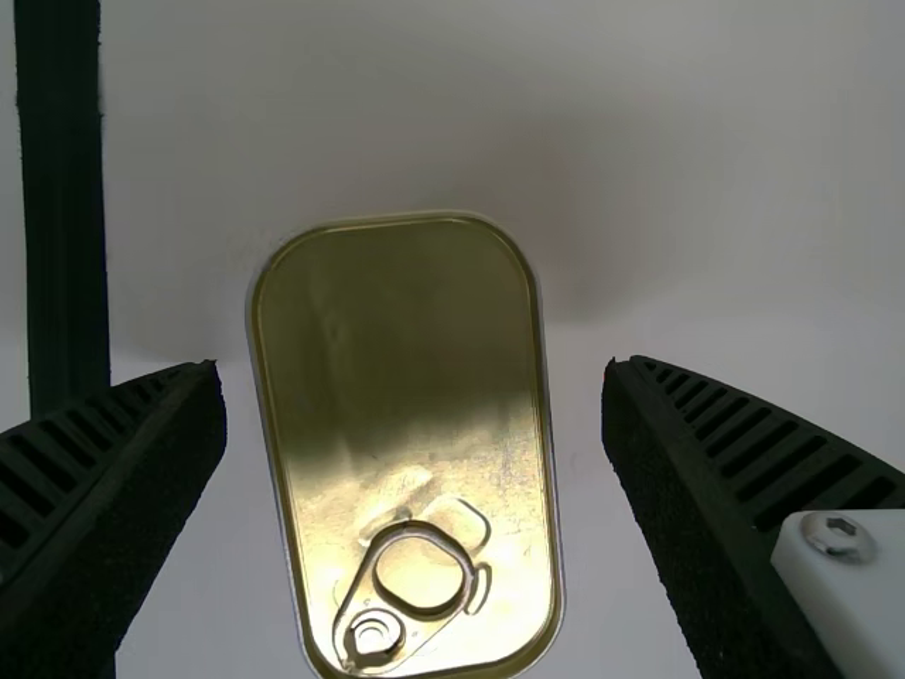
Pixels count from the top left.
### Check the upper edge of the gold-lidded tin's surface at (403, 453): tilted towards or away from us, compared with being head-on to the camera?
towards us

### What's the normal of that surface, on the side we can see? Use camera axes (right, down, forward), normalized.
(0.10, 0.15, -0.98)

